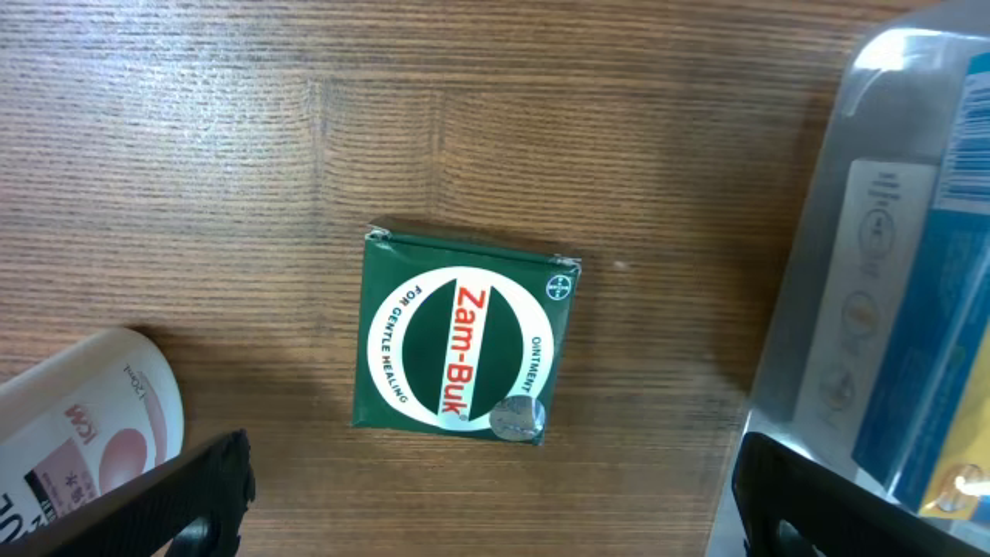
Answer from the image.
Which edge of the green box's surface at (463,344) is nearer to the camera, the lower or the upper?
the upper edge
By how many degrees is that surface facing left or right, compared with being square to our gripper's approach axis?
right by 2°
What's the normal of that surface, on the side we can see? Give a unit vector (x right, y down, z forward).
[0.03, 0.33, -0.94]
